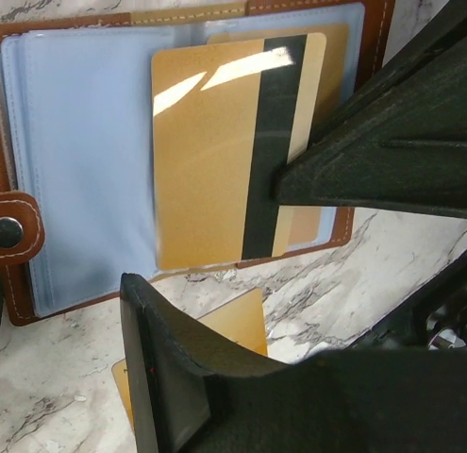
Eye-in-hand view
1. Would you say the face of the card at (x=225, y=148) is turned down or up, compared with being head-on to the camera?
Down
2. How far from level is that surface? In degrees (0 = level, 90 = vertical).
14°
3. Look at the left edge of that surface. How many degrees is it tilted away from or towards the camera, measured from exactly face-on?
26° towards
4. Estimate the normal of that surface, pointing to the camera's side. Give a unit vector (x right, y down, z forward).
x=0.43, y=0.42, z=-0.80
